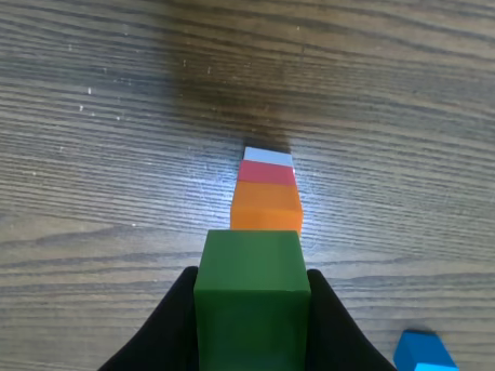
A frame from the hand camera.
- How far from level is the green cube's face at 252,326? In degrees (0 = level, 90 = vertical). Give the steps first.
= Normal (right, down, forward): (0.00, 0.31, -0.95)
Up: (-0.04, 0.34, -0.94)
Result: 3°.
